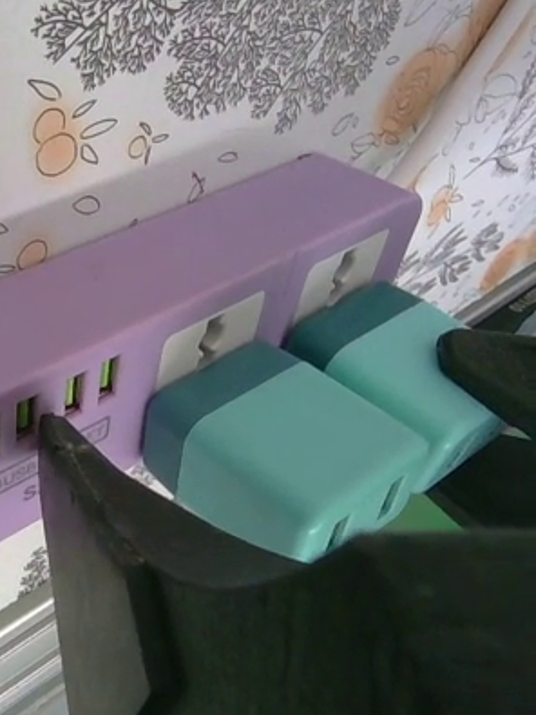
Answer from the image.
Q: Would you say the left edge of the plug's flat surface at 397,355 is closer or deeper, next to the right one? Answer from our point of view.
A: closer
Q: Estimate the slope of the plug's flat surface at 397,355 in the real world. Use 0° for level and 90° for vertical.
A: 85°
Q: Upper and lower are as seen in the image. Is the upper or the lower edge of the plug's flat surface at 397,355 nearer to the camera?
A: lower
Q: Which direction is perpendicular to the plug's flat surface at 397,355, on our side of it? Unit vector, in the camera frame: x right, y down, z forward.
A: (0.23, -0.71, -0.66)
